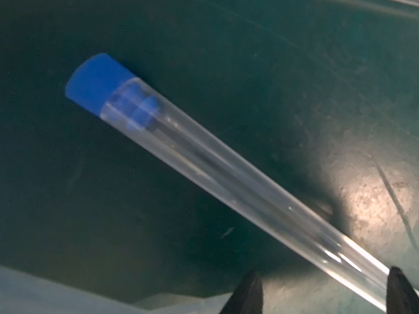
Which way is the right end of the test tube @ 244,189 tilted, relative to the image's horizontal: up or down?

Down

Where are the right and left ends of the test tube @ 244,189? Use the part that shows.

392,295 and 76,69

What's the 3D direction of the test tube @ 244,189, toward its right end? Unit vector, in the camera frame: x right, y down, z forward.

x=0.80, y=0.59, z=0.03

